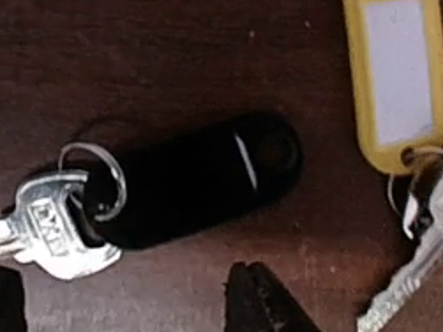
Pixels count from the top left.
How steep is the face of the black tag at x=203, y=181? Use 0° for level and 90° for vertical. 5°
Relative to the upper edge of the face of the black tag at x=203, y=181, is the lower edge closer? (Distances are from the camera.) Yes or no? No
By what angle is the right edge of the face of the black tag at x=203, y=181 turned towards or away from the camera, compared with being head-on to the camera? Away from the camera by 4°
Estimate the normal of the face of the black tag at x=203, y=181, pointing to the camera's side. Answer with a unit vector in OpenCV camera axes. (0.09, 0.25, -0.96)
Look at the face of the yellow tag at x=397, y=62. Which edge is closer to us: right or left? The left edge
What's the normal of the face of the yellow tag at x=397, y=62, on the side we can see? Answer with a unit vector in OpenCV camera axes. (0.08, 0.23, -0.97)
